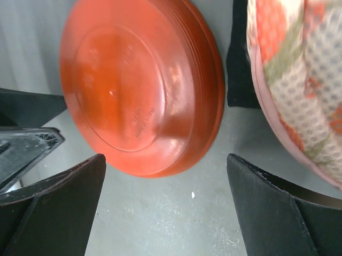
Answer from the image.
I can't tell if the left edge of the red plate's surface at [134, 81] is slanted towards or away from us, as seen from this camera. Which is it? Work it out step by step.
Normal (right, down, forward): x=-0.53, y=0.32, z=-0.79
Result: Away from us.
